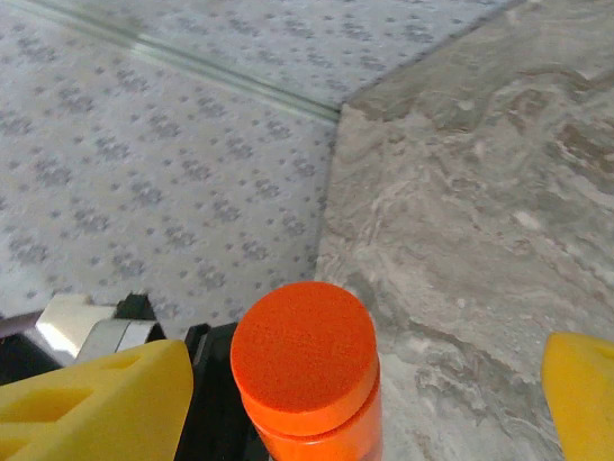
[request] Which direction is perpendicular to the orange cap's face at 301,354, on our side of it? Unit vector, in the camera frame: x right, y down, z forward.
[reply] [-0.11, -0.63, -0.77]
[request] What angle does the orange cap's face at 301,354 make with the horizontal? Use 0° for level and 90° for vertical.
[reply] 58°.
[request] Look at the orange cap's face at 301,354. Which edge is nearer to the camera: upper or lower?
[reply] Lower.
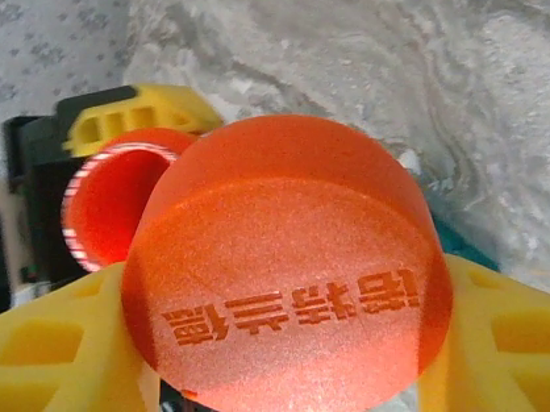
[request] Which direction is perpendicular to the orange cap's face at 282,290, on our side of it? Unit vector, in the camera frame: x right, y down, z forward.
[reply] [-0.02, 0.58, -0.81]
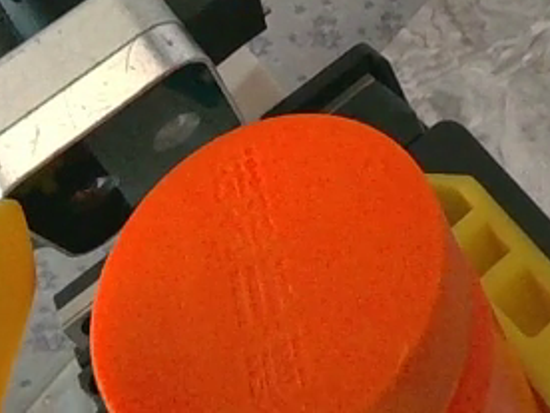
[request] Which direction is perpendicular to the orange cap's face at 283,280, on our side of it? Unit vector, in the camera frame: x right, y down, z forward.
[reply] [-0.32, -0.47, -0.82]
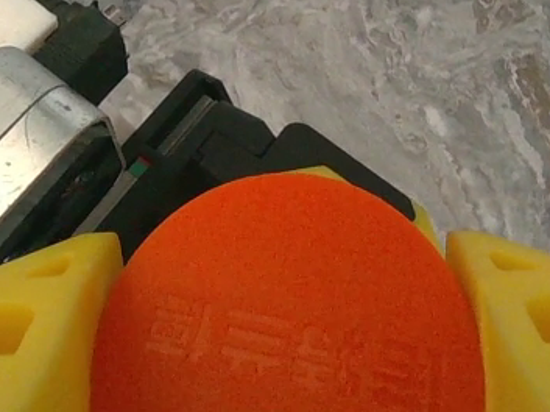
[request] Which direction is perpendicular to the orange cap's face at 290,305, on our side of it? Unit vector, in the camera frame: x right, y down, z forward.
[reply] [-0.01, -0.33, -0.94]
